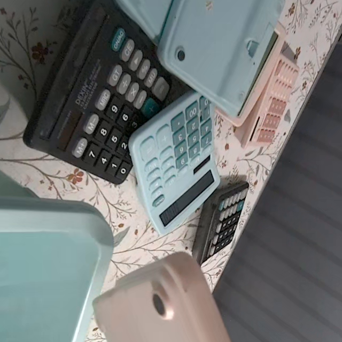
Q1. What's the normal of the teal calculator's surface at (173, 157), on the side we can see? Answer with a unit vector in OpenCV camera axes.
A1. [0.70, 0.48, -0.53]

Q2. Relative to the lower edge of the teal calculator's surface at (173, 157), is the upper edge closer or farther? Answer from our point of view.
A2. closer

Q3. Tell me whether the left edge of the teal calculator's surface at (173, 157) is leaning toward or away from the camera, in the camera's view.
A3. toward

